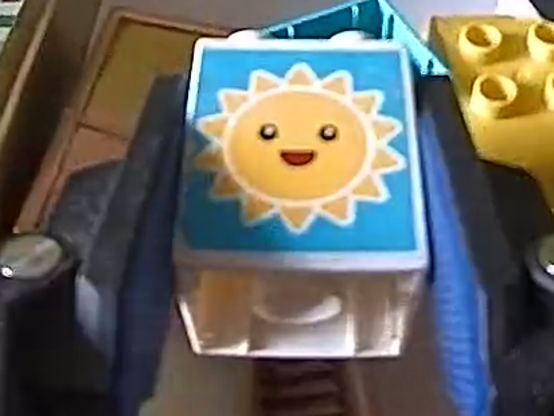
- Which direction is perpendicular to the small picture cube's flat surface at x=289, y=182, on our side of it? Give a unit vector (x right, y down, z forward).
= [-0.03, -0.35, -0.94]
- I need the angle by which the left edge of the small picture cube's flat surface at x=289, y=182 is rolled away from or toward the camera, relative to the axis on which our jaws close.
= away by 2 degrees
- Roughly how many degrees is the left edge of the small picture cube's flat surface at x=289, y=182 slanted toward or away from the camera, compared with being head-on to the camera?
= away by 1 degree
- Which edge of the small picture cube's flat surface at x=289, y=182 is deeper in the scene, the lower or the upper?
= upper
